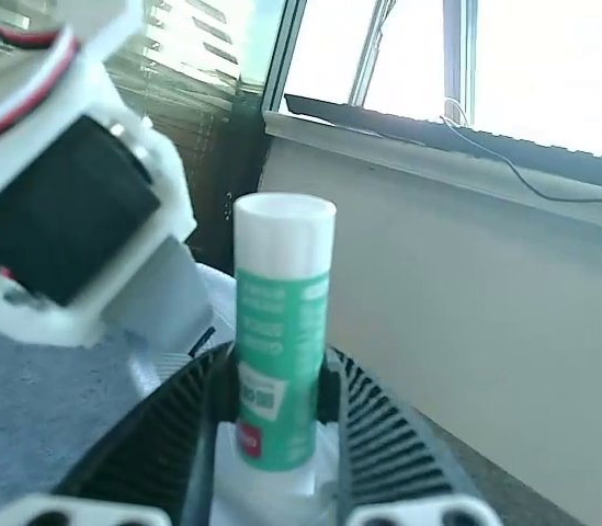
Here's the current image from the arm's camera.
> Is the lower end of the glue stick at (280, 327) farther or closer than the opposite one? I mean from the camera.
Farther
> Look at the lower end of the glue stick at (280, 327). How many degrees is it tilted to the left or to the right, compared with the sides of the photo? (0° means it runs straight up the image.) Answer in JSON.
{"direction": "left", "degrees": 2}
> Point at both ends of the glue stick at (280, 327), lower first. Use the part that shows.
(276, 471) and (284, 193)
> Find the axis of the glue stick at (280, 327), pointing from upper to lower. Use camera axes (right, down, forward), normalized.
x=-0.04, y=0.95, z=0.30
